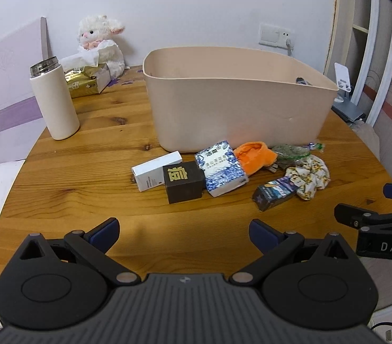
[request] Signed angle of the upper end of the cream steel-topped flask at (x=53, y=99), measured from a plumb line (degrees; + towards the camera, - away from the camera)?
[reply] 1
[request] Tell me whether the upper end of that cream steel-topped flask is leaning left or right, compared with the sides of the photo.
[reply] Left.
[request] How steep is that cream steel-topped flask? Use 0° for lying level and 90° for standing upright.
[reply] 89 degrees.
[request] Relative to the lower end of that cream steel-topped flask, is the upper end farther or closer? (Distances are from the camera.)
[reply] Closer.
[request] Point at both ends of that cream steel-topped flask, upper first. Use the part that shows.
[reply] (x=42, y=60) and (x=68, y=137)
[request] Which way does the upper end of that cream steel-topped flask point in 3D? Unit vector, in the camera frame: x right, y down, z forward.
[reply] [0.04, -0.68, -0.73]
